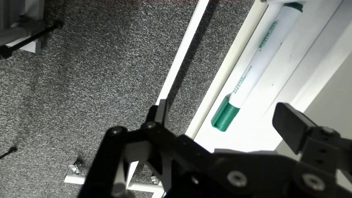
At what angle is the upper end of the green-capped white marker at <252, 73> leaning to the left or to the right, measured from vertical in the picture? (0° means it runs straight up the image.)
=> right by 33 deg
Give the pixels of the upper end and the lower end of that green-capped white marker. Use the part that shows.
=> <297, 2> and <216, 129>
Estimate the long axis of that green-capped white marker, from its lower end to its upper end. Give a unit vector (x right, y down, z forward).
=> [0.42, -0.83, -0.36]
